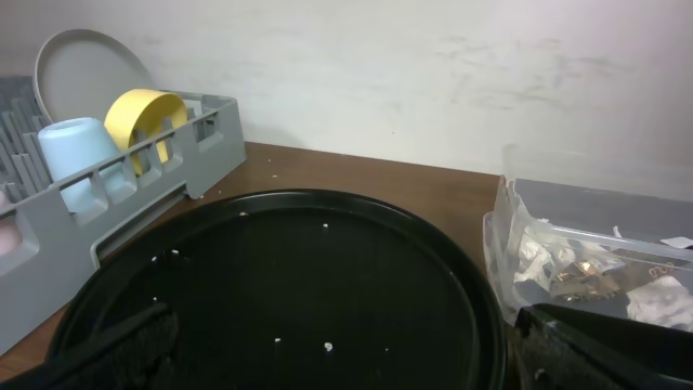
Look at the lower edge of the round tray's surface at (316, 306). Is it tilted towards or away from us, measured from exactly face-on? Towards us
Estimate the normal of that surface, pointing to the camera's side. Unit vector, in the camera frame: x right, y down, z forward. (0.04, -0.87, -0.49)
